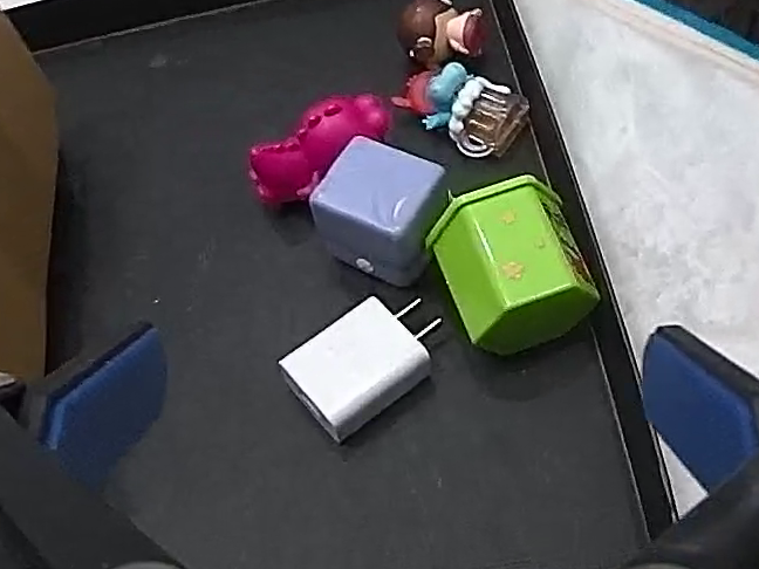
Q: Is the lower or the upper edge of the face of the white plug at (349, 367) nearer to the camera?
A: the lower edge
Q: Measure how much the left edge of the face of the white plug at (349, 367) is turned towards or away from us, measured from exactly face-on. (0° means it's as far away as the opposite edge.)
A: 7° away from us
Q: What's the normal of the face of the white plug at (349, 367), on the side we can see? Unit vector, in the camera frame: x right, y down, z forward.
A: x=-0.08, y=-0.49, z=-0.87
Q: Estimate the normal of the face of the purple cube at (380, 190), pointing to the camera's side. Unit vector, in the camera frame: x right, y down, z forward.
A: x=-0.16, y=-0.49, z=-0.86
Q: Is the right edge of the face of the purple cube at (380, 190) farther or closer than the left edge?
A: closer
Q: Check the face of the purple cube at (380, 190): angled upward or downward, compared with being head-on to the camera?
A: upward
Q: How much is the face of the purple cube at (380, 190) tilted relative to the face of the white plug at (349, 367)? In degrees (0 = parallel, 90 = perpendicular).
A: 4°
